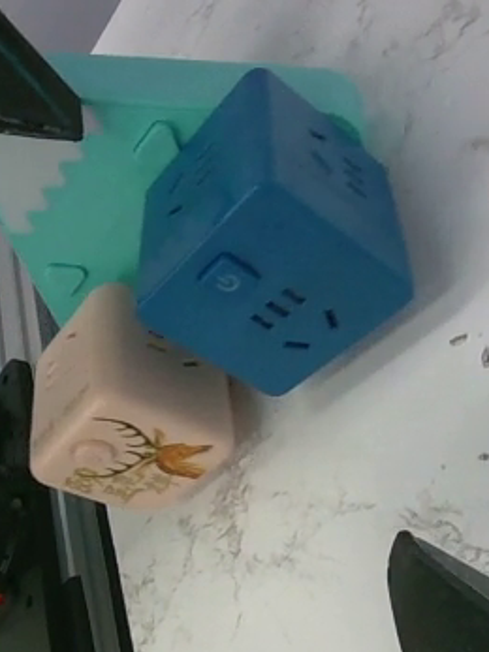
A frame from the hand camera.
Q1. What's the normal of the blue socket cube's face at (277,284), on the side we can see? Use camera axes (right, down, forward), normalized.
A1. (0.06, 0.66, -0.75)

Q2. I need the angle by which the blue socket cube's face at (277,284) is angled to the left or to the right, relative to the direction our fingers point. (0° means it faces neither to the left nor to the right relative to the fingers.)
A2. 0 deg

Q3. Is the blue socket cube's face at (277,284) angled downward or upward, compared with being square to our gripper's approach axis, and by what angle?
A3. Down by 1 deg

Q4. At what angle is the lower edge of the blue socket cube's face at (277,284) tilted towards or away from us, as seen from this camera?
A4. Away by 38 deg

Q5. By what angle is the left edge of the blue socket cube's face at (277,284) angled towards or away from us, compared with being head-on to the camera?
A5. Towards by 6 deg

